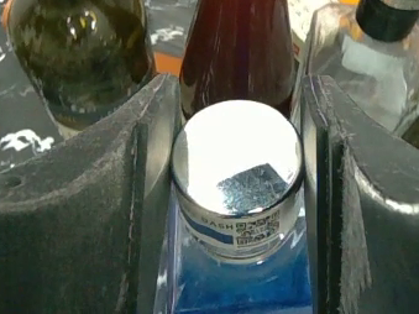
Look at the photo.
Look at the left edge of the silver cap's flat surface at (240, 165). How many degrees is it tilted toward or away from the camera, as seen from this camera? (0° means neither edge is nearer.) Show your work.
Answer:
Normal (right, down, forward): (0.01, -0.42, -0.91)
Result: 4 degrees toward the camera
